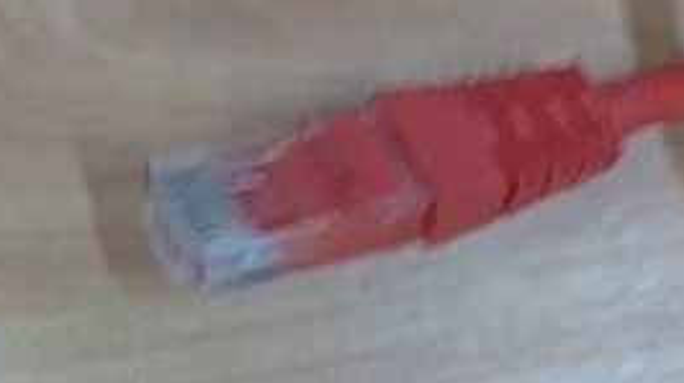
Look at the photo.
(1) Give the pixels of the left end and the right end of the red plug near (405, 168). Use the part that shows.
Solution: (150, 244) and (640, 99)
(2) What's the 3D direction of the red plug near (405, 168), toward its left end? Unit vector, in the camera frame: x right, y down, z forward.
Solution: (-0.91, 0.33, -0.26)
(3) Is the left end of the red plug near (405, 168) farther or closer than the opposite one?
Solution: Closer.
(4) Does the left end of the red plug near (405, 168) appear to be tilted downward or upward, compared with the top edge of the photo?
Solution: Down.
